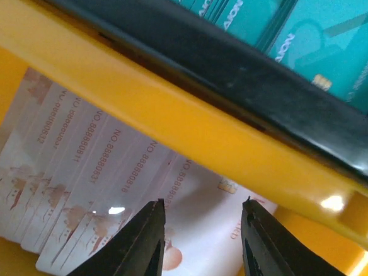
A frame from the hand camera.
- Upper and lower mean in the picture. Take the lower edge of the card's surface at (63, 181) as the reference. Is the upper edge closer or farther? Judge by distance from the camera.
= closer
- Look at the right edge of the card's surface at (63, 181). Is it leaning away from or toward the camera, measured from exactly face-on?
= toward
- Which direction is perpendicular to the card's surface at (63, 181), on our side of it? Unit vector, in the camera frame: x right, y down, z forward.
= (-0.12, 0.16, -0.98)
